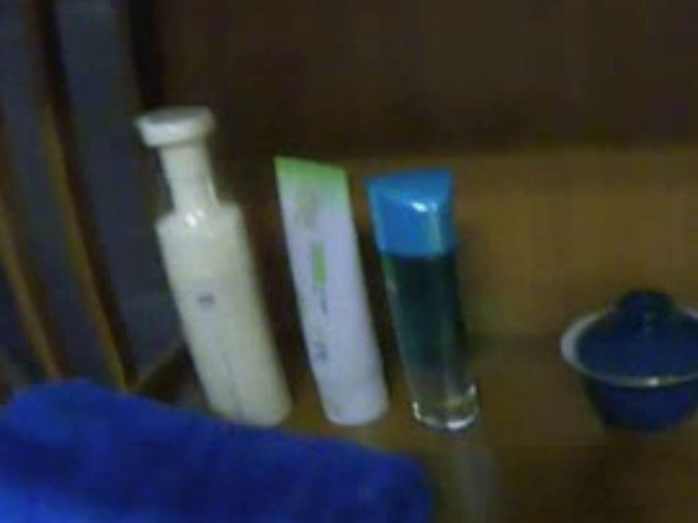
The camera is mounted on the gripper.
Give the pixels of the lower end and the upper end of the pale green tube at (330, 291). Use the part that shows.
(362, 427) and (306, 154)
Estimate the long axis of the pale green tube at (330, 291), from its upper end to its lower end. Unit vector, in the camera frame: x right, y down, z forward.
x=0.16, y=0.94, z=0.29
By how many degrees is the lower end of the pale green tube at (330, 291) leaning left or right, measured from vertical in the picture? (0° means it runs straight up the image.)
12° right
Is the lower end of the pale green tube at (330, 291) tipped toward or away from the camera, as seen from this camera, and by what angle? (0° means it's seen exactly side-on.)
20° away from the camera
